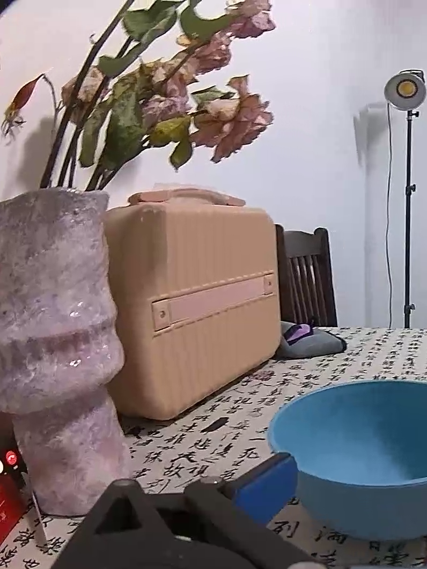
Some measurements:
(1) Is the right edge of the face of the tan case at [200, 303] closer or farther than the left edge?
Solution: Farther.
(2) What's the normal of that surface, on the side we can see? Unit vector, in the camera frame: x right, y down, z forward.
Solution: x=0.78, y=-0.02, z=-0.62
